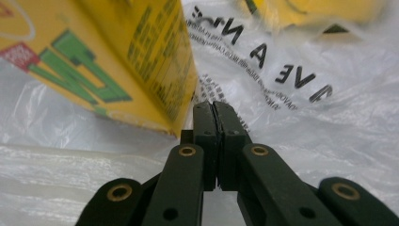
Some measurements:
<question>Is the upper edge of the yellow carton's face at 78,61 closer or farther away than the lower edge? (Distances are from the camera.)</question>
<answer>closer</answer>
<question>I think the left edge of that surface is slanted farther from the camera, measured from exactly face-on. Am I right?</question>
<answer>yes</answer>
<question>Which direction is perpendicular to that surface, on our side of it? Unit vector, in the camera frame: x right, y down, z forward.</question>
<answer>(-0.27, 0.89, -0.38)</answer>
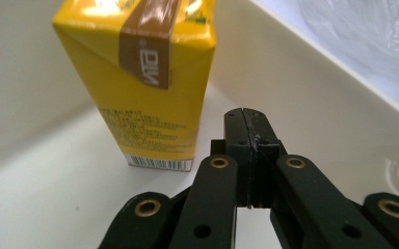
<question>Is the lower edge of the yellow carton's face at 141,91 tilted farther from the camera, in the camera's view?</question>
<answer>yes</answer>
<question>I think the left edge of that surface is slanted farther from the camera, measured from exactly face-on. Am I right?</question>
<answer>yes</answer>
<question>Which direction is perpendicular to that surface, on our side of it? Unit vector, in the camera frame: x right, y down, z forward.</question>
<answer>(-0.11, 0.87, -0.49)</answer>
